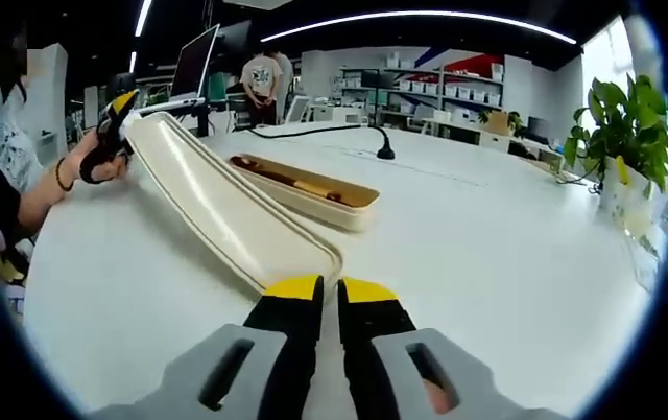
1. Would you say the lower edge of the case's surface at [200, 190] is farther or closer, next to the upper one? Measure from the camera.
Closer.
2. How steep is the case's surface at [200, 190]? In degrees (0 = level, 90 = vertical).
31°.
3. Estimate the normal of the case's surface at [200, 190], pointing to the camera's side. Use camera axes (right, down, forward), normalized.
[0.38, -0.57, -0.73]
